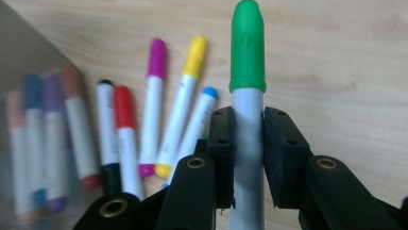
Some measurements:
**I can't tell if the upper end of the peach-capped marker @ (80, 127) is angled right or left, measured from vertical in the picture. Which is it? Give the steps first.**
Ends: upper (67, 65); lower (92, 188)
Result: left

